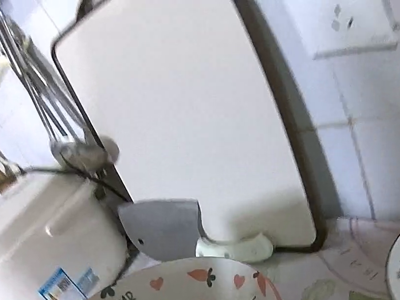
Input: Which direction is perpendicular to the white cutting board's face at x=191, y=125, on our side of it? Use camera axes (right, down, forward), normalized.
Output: (-0.54, 0.38, -0.75)
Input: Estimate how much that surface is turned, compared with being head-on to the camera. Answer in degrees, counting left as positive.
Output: 36
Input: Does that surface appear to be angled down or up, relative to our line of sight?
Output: down
